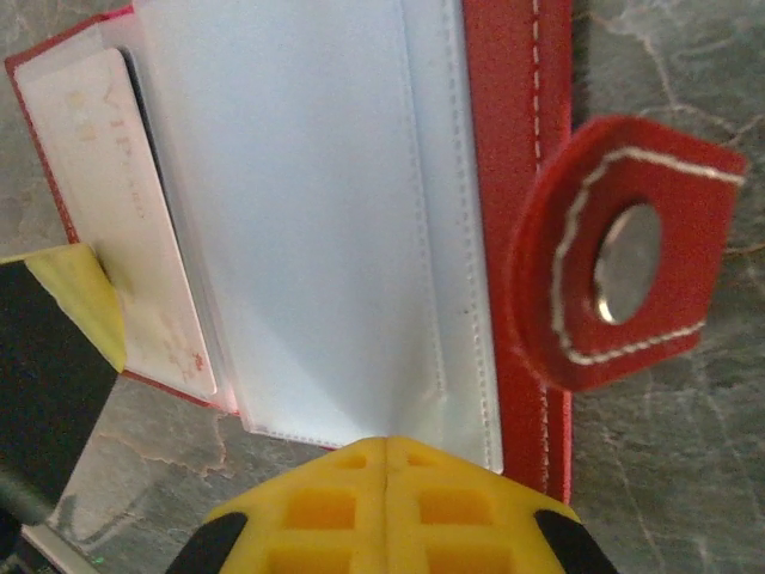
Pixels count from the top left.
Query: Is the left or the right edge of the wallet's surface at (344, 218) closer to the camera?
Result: The right edge.
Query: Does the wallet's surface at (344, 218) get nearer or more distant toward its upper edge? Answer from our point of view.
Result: Nearer.
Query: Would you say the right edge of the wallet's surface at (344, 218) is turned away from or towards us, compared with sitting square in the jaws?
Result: Towards us.
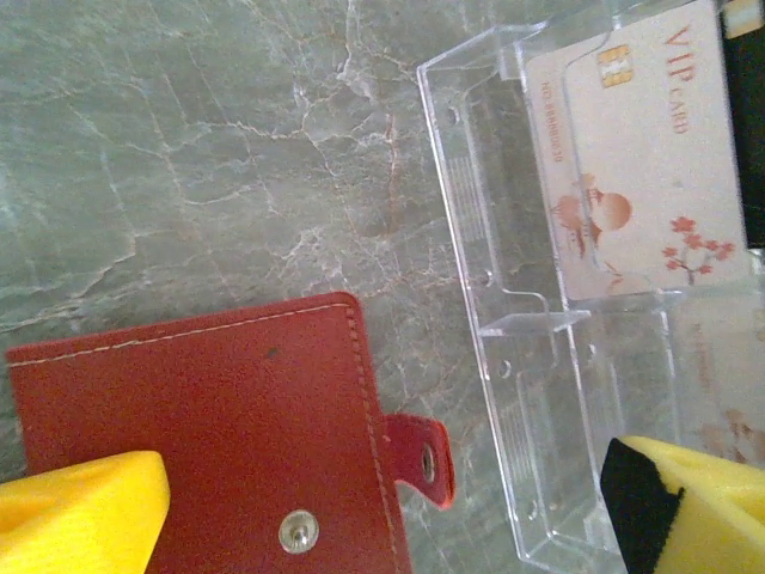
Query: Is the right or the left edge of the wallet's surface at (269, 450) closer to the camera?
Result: The left edge.
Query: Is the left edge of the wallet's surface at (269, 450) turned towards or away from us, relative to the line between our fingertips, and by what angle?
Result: Towards us by 26 degrees.
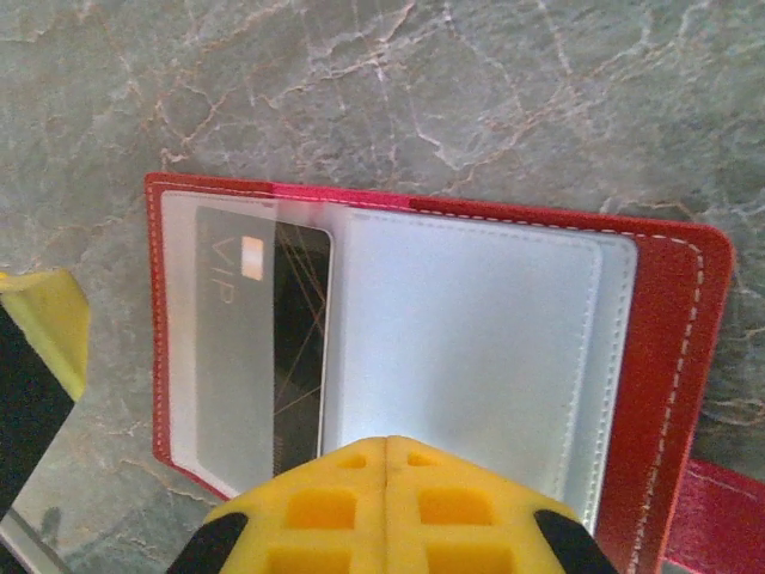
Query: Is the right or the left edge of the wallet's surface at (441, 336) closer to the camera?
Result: The right edge.
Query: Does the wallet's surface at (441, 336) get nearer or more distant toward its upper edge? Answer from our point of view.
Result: Nearer.
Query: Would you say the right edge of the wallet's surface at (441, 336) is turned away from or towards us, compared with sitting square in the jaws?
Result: Towards us.
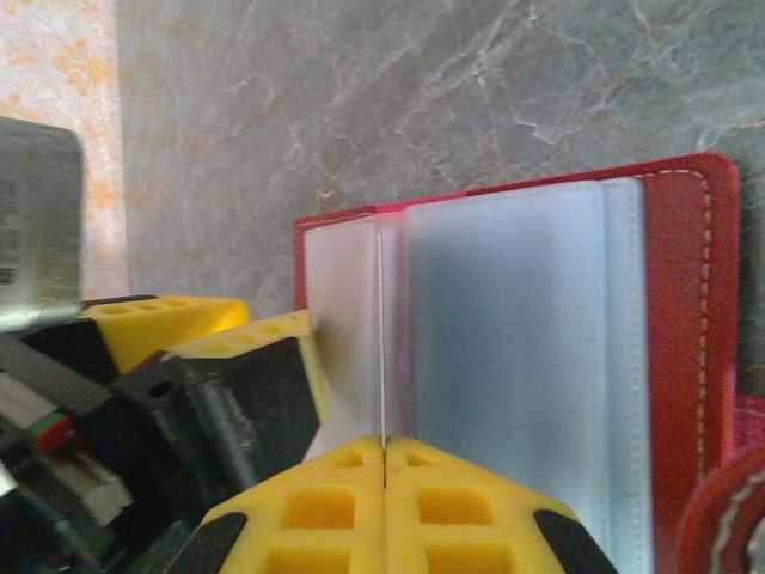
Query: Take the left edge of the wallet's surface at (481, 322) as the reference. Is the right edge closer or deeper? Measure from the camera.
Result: Closer.
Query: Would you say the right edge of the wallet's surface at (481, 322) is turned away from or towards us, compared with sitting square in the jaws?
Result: Towards us.
